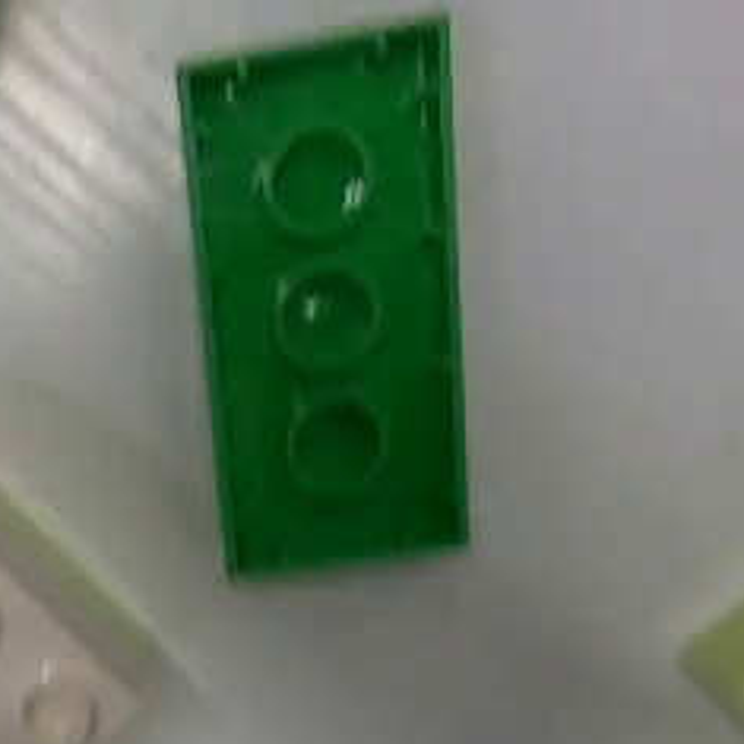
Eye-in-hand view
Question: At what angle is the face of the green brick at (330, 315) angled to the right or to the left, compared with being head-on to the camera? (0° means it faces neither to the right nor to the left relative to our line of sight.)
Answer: 9° right.

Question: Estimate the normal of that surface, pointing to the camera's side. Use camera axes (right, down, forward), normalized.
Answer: [0.19, 0.03, -0.98]

